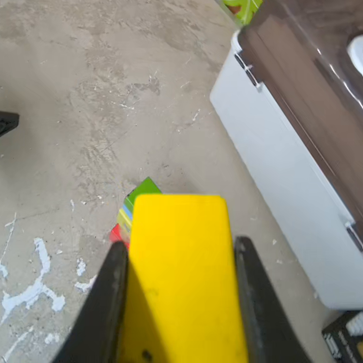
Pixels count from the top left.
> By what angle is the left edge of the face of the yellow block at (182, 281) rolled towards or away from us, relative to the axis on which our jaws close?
Towards by 1°.
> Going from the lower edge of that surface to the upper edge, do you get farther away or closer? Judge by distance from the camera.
Farther away.
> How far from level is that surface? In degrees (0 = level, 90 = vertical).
17°.
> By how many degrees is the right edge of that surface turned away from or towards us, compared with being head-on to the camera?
Away by 3°.
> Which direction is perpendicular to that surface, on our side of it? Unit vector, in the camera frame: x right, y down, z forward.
[0.04, -0.53, -0.85]
